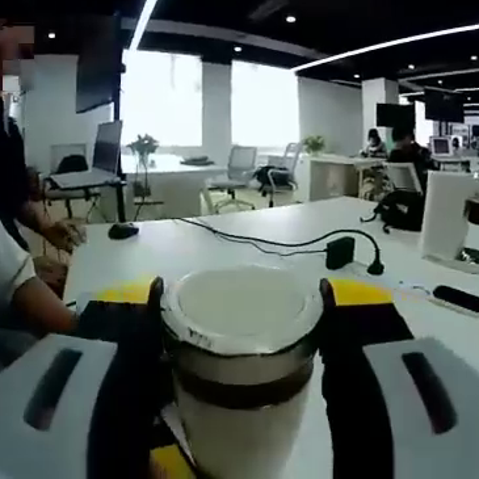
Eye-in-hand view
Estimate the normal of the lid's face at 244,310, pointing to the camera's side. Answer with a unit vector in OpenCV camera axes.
[0.02, -0.84, -0.55]
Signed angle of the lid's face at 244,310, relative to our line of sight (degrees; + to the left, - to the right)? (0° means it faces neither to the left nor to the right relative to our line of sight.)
-2
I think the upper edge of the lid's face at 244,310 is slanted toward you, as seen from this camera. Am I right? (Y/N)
N
